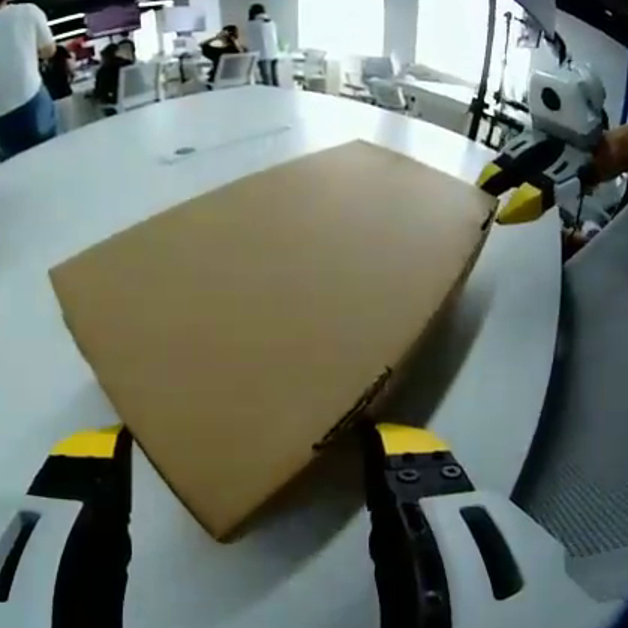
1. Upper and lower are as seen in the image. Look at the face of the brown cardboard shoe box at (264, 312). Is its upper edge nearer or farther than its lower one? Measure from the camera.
Farther
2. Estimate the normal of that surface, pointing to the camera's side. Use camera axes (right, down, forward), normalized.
(0.15, -0.64, -0.76)
